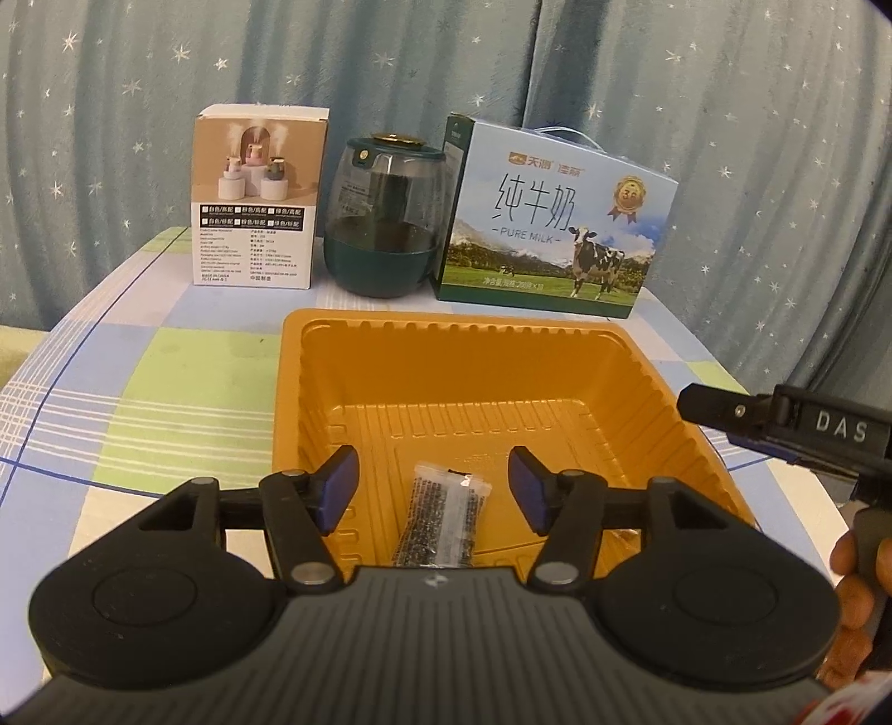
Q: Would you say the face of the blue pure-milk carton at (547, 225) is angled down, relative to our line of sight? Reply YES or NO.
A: YES
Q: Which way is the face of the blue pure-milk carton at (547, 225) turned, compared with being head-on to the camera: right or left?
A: right
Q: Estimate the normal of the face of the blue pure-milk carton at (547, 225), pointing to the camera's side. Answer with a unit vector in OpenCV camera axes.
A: (0.19, 0.58, -0.79)
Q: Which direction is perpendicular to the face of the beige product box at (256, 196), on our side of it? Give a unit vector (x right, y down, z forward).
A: (0.25, 0.59, -0.77)
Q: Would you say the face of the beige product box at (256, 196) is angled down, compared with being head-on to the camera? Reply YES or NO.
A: YES
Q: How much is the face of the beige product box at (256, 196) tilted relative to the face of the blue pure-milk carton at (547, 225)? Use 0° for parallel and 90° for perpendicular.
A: 3 degrees
